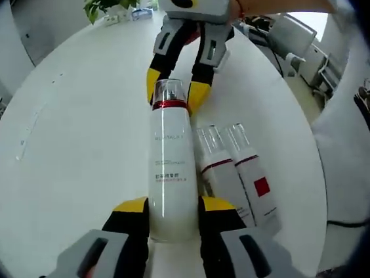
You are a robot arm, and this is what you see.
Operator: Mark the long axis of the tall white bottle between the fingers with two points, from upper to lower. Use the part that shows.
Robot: (167, 79) and (175, 241)
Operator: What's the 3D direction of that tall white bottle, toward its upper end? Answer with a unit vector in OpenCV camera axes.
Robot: [-0.09, -0.89, 0.45]
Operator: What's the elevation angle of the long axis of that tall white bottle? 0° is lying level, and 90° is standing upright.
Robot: 2 degrees
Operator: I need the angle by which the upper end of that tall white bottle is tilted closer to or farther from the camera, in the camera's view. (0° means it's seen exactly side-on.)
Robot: 26 degrees farther
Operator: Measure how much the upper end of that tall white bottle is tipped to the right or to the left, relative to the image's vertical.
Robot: 3 degrees left
